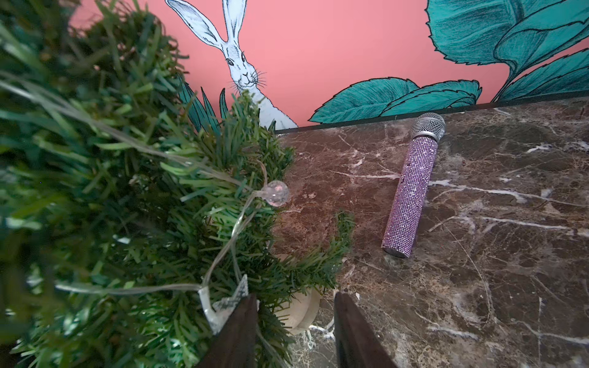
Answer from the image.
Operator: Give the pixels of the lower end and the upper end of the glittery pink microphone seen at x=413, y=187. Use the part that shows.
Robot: x=395, y=256 and x=432, y=112
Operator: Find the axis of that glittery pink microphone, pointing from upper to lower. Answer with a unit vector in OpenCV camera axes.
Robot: [-0.42, 0.83, -0.35]
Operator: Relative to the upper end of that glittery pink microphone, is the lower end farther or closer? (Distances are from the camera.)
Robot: Closer
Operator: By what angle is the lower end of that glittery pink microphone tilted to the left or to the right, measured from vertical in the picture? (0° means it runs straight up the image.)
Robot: 15 deg to the left
